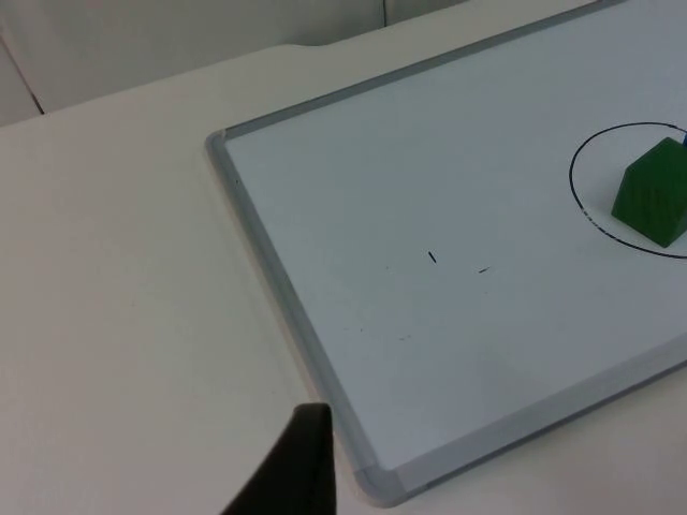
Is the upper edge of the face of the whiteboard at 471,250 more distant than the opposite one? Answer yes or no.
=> Yes.
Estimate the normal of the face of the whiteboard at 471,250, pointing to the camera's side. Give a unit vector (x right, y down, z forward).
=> x=-0.10, y=-0.66, z=-0.75
